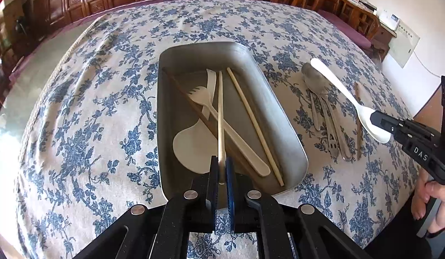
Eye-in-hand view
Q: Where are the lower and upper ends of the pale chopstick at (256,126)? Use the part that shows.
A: (282,186) and (228,67)
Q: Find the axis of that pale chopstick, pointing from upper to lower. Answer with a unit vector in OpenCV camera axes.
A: [0.28, 0.82, -0.50]
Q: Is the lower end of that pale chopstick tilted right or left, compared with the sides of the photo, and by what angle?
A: Right by 25 deg.
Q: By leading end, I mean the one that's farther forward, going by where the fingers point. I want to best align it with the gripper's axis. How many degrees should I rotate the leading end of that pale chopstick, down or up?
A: Turn it down by 40 deg.
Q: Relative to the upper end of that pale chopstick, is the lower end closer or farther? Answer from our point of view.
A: Closer.
